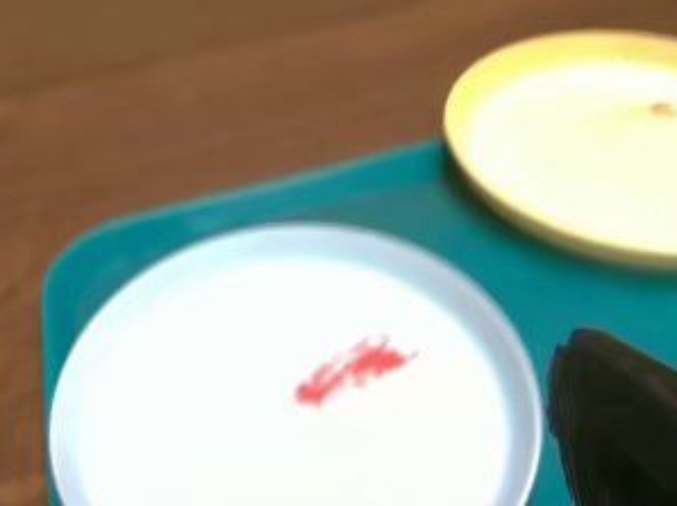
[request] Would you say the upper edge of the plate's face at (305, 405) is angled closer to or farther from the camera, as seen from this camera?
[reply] Farther from the camera.
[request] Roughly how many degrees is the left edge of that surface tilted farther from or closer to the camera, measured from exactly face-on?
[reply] 5 deg farther from the camera.
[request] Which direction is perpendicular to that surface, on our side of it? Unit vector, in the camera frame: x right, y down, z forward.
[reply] x=-0.06, y=-0.74, z=-0.68
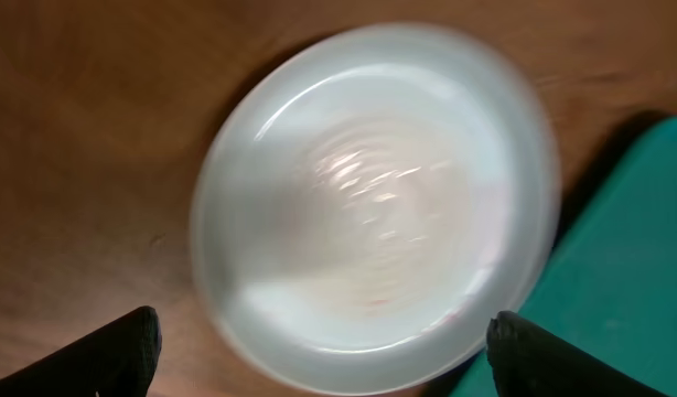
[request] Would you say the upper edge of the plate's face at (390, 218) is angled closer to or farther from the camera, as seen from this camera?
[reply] Closer to the camera.
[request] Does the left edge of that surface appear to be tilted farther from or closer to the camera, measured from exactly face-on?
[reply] Closer to the camera.
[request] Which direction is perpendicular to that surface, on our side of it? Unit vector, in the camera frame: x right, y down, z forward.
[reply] x=0.26, y=0.25, z=-0.93
